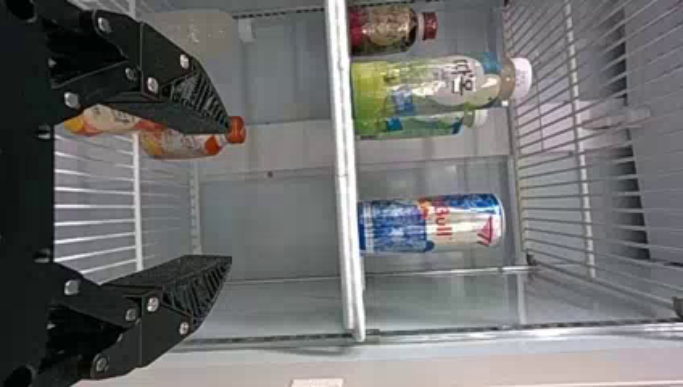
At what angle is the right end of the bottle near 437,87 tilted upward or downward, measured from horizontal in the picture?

up by 5 deg

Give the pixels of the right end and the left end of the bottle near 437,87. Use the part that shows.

532,78 and 353,95

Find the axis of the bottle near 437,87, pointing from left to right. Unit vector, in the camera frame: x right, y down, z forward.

x=0.99, y=-0.09, z=-0.06

